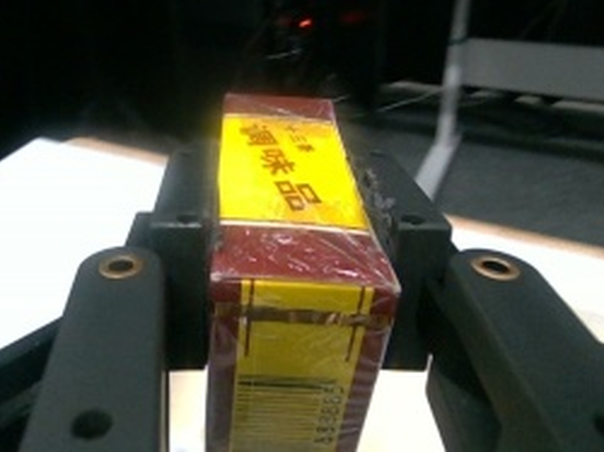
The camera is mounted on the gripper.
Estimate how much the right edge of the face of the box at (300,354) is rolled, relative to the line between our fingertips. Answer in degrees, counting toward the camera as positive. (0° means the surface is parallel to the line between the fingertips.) 1
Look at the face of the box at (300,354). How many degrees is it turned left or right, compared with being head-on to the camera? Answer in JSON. {"direction": "right", "degrees": 8}
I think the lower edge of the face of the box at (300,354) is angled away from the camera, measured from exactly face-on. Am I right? yes
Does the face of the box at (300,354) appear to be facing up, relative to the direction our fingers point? no
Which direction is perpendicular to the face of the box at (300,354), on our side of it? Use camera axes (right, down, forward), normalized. [0.11, 0.56, -0.82]
